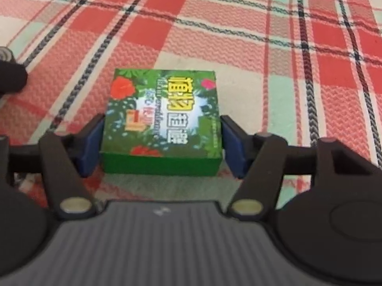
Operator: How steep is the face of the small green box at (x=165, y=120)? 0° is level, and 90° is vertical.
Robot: 0 deg
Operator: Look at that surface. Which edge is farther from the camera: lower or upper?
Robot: upper
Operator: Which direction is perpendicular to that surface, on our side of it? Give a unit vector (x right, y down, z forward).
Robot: [0.08, -0.51, -0.85]
